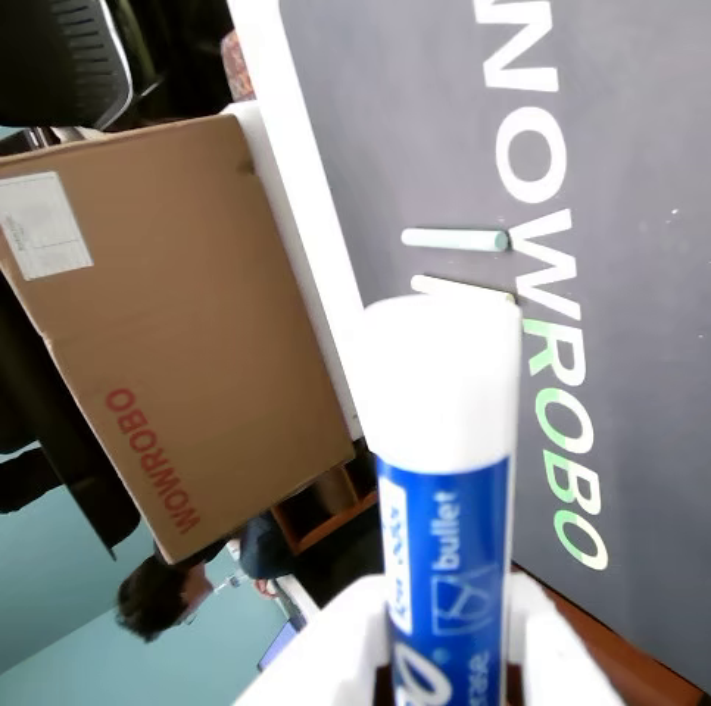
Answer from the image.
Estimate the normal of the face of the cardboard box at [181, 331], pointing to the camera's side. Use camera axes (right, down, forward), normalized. (0.51, 0.19, -0.84)
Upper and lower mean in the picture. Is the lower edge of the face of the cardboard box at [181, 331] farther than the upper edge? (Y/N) Y
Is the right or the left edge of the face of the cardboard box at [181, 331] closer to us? Left
